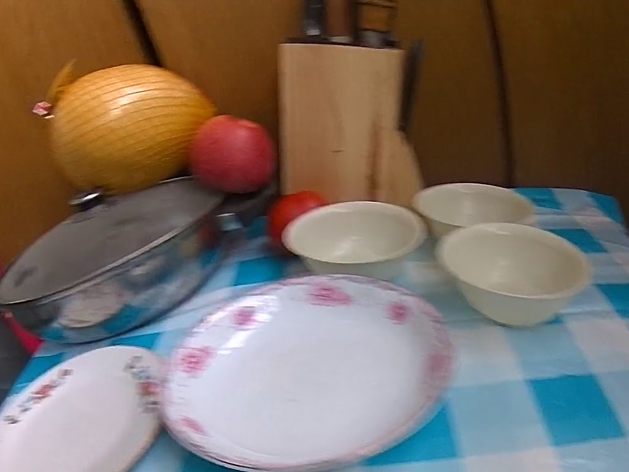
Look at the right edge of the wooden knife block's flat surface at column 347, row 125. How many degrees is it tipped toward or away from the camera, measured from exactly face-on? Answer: Toward by 8 degrees.
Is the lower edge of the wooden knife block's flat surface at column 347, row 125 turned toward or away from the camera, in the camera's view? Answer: Away.
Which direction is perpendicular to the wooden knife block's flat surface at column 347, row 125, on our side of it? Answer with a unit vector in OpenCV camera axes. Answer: (-0.20, 0.42, -0.88)
